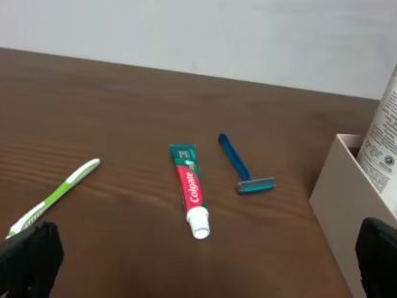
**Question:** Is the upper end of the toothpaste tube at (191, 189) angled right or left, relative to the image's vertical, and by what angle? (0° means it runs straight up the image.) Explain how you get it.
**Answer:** Ends: upper (182, 142); lower (201, 239)
Result: 11° left

